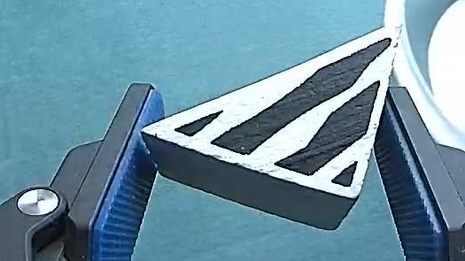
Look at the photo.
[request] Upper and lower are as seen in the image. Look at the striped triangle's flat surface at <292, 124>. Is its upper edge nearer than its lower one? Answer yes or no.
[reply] No
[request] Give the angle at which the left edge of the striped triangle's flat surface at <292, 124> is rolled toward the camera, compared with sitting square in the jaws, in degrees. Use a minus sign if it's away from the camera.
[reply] -3
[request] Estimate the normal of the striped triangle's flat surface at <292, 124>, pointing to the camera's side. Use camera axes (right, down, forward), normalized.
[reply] [-0.08, -0.52, -0.85]
